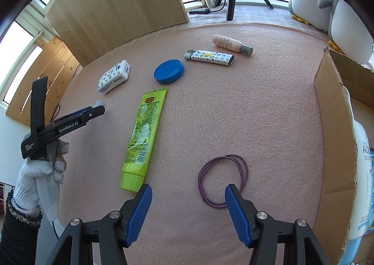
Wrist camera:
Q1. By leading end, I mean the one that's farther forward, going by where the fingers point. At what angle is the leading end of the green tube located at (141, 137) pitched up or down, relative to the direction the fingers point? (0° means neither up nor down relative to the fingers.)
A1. Up by 52°.

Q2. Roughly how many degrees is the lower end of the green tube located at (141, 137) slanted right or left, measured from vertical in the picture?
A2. Left by 14°.

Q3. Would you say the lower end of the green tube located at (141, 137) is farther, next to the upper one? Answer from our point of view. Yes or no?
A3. No.

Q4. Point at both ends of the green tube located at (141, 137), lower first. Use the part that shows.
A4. (130, 191) and (157, 84)

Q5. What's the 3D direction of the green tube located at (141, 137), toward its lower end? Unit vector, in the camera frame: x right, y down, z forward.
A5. x=-0.10, y=0.86, z=-0.50

